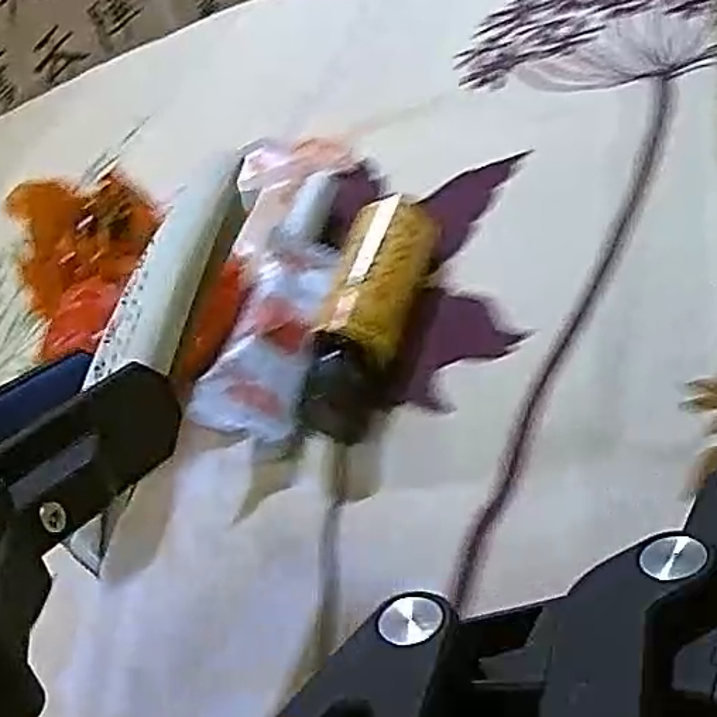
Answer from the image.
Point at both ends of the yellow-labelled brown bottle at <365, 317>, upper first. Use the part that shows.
<408, 199> and <328, 437>
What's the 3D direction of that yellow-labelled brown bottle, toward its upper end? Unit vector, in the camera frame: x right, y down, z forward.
[0.31, -0.84, 0.45]
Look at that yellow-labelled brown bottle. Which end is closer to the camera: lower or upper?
Lower
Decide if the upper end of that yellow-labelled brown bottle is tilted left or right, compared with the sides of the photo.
Right
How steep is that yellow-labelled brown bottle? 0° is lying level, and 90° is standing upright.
5 degrees
